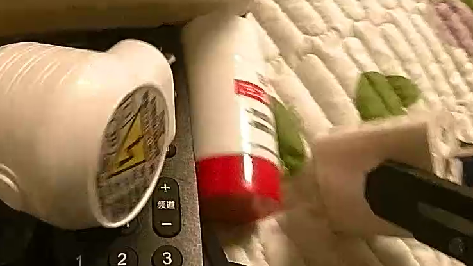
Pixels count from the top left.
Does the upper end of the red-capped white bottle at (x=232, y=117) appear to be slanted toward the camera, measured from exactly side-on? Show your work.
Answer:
Ends: upper (x=216, y=13); lower (x=241, y=223)
Axis, lower to upper (right, down, forward): (-0.10, -0.87, 0.49)
Result: no
